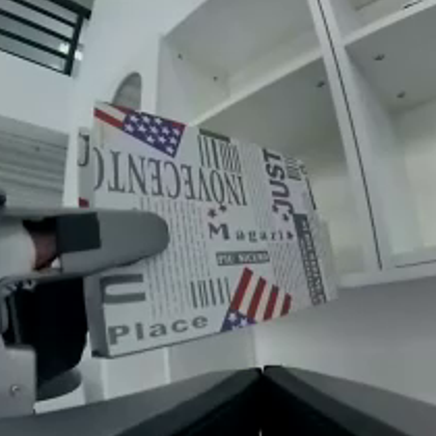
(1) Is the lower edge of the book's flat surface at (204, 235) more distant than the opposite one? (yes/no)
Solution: no
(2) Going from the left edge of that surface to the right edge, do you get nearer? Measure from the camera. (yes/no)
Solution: no
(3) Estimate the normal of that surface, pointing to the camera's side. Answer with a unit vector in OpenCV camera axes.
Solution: [0.60, -0.32, -0.73]
